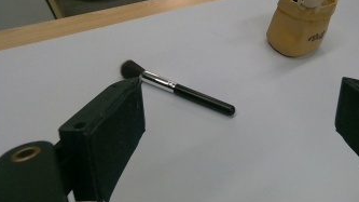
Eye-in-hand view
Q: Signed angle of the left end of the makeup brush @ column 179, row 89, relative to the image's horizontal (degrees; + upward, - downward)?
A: 23
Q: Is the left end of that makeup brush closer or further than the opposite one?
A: further
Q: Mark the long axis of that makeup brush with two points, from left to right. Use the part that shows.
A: column 121, row 65 and column 234, row 112
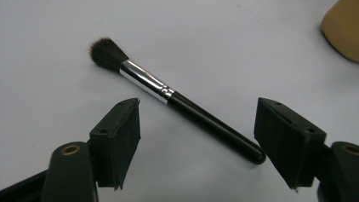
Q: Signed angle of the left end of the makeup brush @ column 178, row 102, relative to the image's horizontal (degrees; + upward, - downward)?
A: 34
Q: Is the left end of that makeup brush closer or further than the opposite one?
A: further
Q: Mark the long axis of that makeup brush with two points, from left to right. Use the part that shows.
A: column 92, row 44 and column 264, row 160
